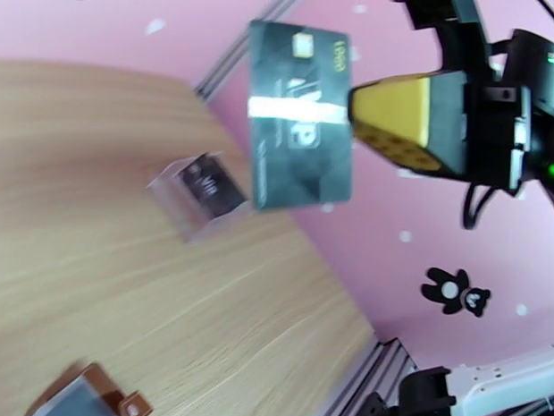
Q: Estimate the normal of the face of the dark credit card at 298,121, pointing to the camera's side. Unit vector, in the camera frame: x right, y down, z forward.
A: x=0.38, y=0.13, z=-0.91
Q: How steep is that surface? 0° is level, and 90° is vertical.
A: 56°
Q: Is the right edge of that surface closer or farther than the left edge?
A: farther
